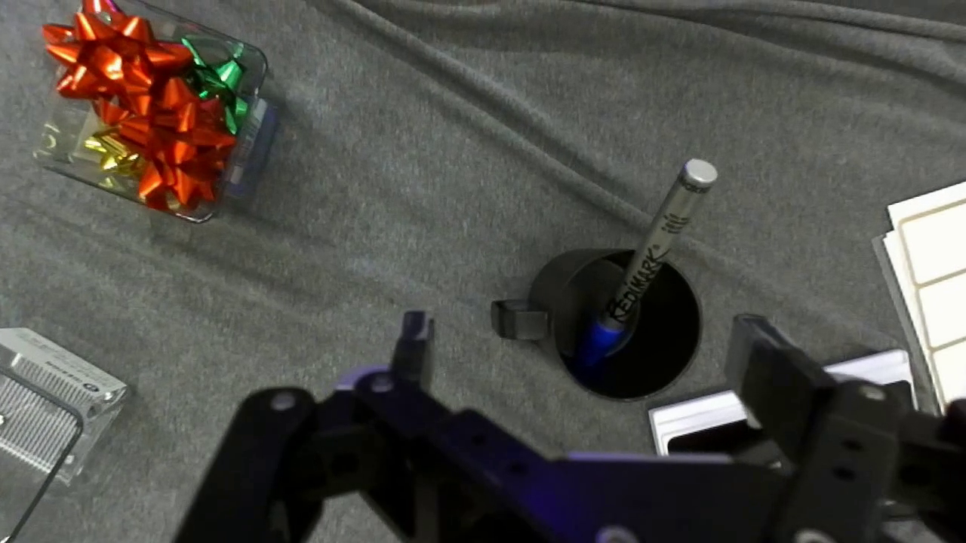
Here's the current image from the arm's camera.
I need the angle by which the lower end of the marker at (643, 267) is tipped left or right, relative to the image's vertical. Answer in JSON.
{"direction": "left", "degrees": 31}
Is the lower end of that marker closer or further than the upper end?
further
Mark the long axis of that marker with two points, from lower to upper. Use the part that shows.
(585, 366) and (706, 161)
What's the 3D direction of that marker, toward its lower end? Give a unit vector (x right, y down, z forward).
[-0.16, 0.64, 0.75]
